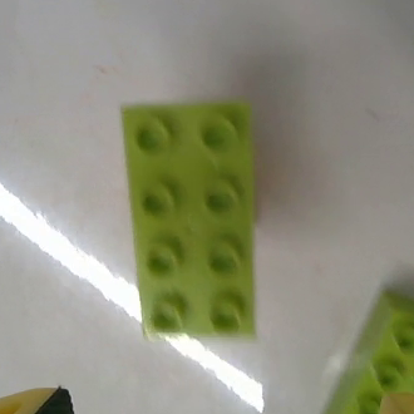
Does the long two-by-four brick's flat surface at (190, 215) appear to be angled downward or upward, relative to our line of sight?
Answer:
down
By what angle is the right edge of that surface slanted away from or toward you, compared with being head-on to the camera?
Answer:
toward by 4 deg
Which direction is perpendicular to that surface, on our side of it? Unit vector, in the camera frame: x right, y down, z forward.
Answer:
x=-0.03, y=0.19, z=-0.98
